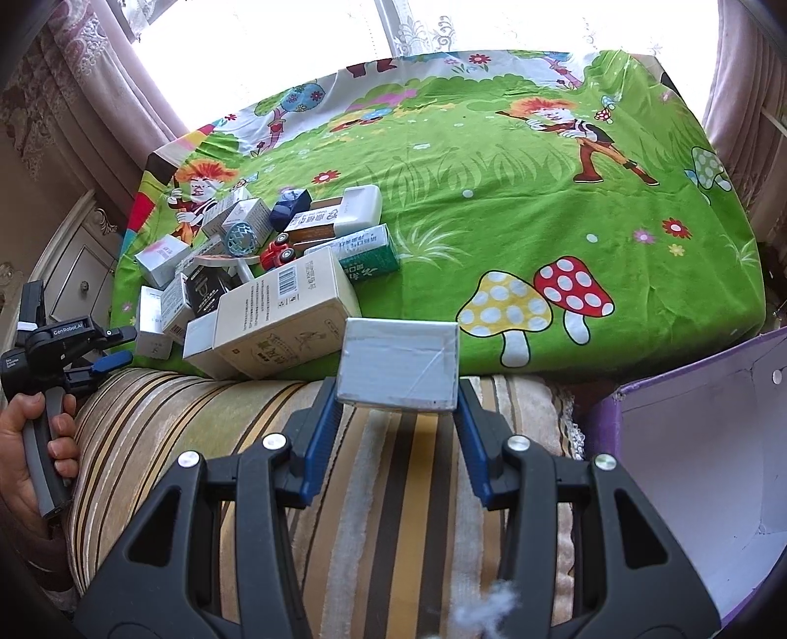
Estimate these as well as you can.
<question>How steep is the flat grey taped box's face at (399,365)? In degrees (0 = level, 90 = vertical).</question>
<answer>16°</answer>
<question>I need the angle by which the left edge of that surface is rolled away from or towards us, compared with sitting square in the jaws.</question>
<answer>Away from us by 1°</answer>
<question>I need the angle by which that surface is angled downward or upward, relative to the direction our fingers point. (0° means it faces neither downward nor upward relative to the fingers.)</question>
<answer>Upward by 40°</answer>
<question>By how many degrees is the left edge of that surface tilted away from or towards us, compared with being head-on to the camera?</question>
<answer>0°</answer>
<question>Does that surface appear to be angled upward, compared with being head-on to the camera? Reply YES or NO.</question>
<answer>YES</answer>
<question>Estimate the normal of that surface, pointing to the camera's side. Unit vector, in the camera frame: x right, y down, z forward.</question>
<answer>[-0.02, -0.38, -0.92]</answer>
